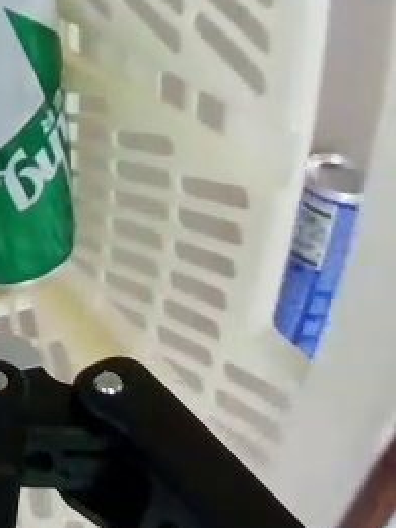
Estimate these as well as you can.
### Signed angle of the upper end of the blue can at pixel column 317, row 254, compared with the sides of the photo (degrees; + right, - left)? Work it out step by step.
Ends: upper column 340, row 155; lower column 288, row 352
Result: 15

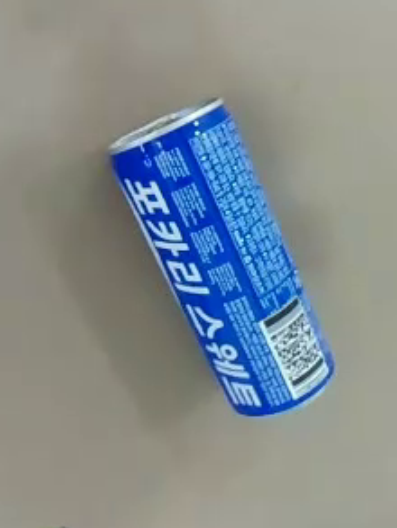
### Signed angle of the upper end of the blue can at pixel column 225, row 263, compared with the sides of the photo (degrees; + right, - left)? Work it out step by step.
Ends: upper column 155, row 120; lower column 294, row 407
Result: -26

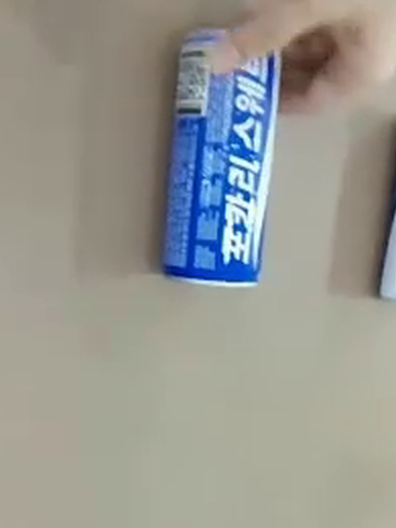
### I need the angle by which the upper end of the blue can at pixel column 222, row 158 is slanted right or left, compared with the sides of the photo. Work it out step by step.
Ends: upper column 235, row 32; lower column 209, row 283
Result: right by 6°

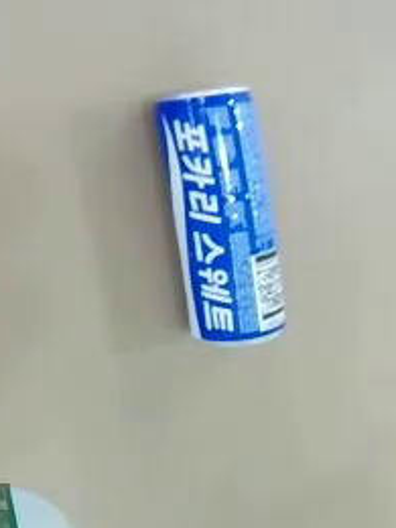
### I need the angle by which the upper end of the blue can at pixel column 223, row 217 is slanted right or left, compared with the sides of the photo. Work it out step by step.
Ends: upper column 204, row 90; lower column 237, row 344
Result: left by 8°

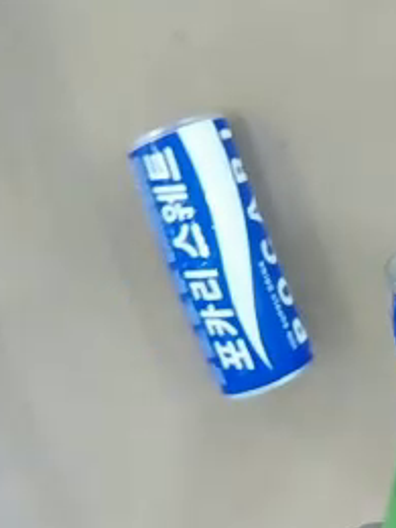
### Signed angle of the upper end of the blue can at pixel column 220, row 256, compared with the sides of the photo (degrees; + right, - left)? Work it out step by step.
Ends: upper column 176, row 124; lower column 271, row 387
Result: -20

